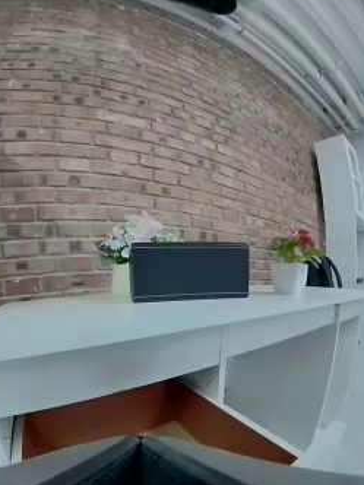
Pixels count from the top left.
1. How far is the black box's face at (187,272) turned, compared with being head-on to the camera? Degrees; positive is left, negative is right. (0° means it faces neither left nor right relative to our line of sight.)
-16
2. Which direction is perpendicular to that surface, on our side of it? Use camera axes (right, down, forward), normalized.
[0.24, -0.08, -0.97]
